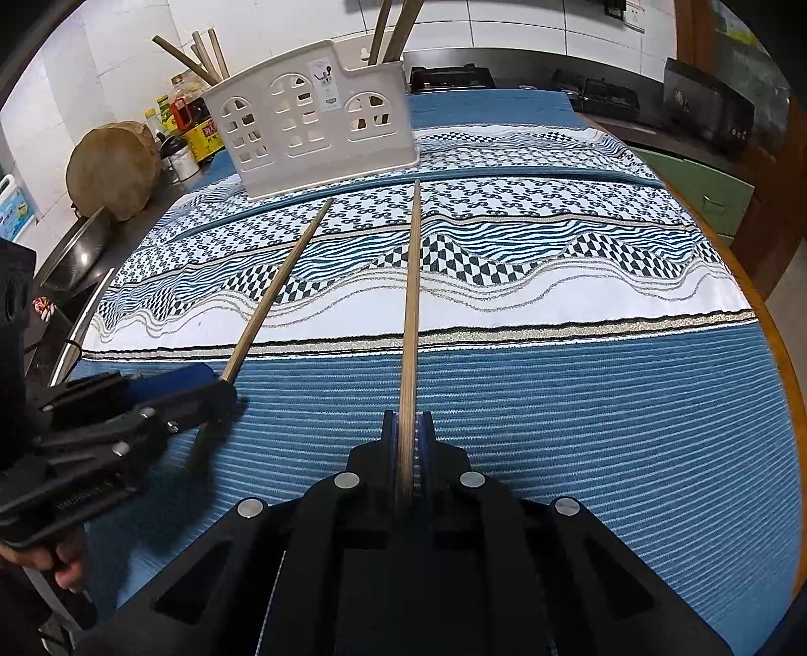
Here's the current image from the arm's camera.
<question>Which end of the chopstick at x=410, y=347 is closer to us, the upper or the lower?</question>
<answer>The lower end</answer>
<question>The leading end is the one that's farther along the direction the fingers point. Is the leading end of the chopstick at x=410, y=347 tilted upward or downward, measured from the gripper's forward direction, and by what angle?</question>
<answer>Upward by 40 degrees</answer>
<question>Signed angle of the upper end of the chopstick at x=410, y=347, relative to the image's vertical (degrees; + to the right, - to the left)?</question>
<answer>2</answer>
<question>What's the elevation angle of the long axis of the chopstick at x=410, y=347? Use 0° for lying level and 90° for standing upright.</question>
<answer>2 degrees</answer>
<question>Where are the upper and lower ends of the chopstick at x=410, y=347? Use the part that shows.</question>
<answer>x=416, y=179 and x=402, y=514</answer>
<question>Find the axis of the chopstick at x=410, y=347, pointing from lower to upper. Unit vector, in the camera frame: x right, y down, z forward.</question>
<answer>(0.05, -0.79, 0.61)</answer>
